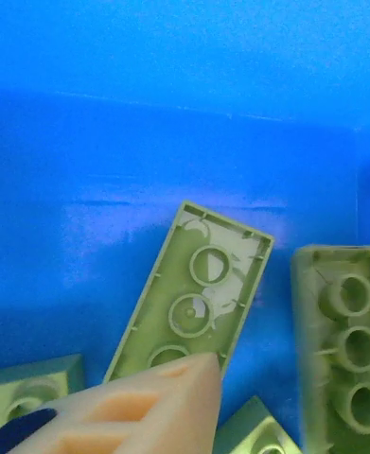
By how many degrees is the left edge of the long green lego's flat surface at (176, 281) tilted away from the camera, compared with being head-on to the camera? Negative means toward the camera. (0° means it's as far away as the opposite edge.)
-5
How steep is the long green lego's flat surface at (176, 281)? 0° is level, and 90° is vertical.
4°
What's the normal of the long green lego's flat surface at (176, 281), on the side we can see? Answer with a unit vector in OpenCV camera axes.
[0.10, -0.09, -0.99]
